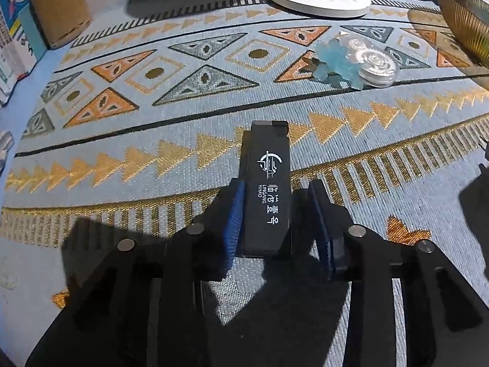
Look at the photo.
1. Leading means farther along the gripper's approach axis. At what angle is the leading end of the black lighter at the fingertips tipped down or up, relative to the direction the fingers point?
37 degrees up.
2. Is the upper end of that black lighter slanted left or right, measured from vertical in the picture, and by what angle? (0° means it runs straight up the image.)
0 degrees.
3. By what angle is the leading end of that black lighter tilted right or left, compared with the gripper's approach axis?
1 degree left.
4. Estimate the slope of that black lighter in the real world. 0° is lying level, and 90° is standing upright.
1 degree.
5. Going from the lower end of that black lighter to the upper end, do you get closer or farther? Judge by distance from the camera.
Farther.
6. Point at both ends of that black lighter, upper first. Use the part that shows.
(x=267, y=120) and (x=268, y=257)
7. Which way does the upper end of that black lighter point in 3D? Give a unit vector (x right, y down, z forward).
[0.05, -0.92, 0.40]
